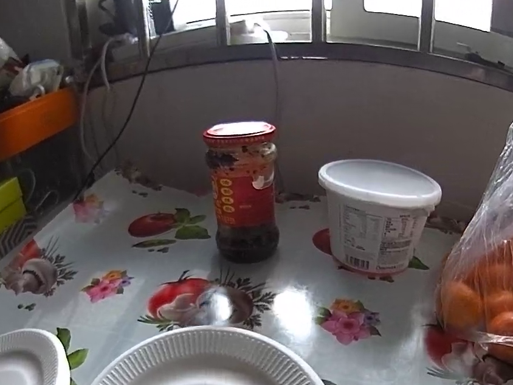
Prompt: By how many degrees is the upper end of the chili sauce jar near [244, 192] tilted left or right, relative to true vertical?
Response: Right by 3 degrees.

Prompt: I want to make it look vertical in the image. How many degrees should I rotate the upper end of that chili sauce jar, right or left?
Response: Turn it right by 2 degrees.

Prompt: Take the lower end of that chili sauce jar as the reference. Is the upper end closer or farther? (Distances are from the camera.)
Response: Closer.

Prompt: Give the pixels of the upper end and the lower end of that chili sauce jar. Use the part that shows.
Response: [242, 121] and [246, 263]

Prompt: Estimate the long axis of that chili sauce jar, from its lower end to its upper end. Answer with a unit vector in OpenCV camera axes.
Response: (-0.02, -0.93, -0.36)

